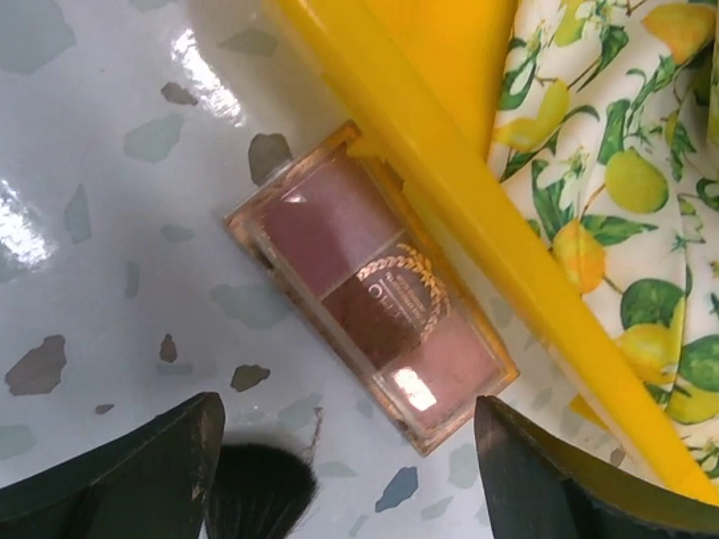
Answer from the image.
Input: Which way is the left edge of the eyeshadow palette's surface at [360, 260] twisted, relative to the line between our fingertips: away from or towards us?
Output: Towards
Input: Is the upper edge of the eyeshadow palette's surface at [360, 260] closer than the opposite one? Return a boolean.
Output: True
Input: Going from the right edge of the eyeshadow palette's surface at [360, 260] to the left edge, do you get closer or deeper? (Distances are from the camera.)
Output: Closer
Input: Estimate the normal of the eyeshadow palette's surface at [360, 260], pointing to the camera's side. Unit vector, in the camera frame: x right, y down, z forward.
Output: (0.29, 0.19, -0.94)
